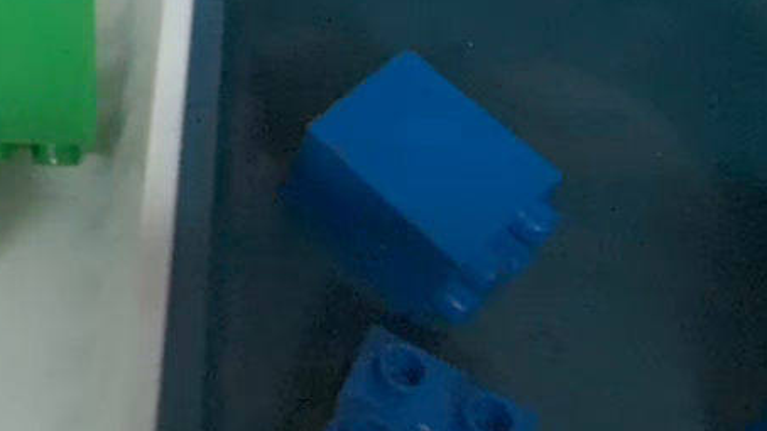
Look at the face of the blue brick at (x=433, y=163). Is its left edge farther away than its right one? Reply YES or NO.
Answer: NO
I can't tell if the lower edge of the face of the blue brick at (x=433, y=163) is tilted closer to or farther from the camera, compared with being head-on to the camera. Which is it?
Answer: Closer.
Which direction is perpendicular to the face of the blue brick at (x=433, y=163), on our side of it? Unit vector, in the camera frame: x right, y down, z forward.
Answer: (0.25, -0.43, -0.87)
